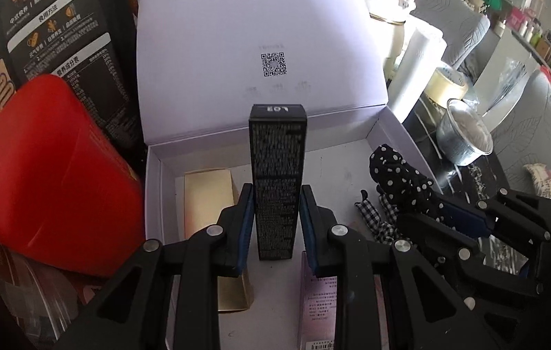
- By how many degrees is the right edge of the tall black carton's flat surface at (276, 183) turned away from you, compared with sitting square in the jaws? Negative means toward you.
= 1
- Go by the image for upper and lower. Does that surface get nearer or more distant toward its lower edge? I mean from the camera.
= more distant
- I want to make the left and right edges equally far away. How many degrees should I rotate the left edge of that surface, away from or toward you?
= turn it away from me by 2°
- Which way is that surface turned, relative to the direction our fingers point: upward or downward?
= downward
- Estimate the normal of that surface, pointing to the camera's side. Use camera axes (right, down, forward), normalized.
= [0.03, 0.64, -0.77]
